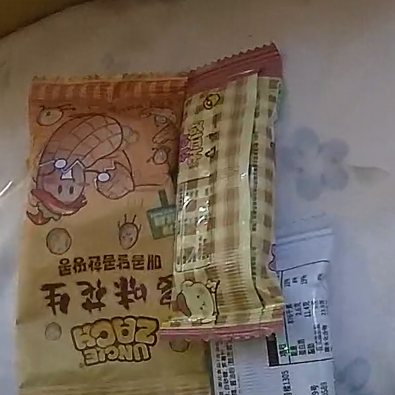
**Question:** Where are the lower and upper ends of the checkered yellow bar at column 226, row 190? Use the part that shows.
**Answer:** column 226, row 340 and column 231, row 43

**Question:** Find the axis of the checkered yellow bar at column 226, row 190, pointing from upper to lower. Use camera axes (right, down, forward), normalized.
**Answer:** (-0.03, 0.91, -0.42)

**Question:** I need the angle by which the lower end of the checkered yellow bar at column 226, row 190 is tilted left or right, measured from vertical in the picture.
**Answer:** 1 degree left.

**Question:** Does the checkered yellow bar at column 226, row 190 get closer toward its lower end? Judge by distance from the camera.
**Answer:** Yes.

